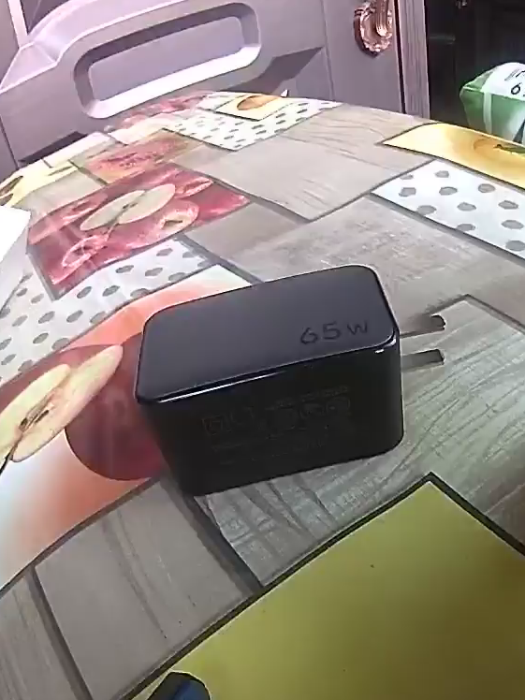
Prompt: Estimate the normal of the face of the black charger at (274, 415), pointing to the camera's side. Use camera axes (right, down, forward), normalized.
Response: x=0.07, y=0.57, z=-0.82

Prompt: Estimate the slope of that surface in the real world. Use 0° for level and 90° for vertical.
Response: 89°

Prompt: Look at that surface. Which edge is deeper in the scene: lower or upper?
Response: lower

